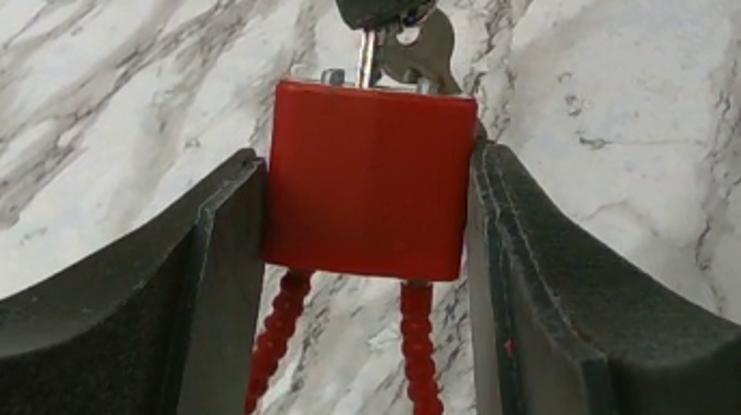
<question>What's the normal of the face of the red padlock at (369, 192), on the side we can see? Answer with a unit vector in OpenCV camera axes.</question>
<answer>x=-0.03, y=0.18, z=-0.98</answer>
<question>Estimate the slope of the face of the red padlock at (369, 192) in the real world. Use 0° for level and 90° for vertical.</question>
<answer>51 degrees</answer>
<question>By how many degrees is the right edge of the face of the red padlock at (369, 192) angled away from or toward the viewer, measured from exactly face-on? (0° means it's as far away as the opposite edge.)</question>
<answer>toward by 2 degrees</answer>
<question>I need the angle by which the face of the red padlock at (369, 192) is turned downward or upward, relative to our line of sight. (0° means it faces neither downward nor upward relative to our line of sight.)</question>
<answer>down by 10 degrees</answer>
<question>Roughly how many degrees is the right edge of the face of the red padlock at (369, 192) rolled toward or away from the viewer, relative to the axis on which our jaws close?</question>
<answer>0 degrees</answer>
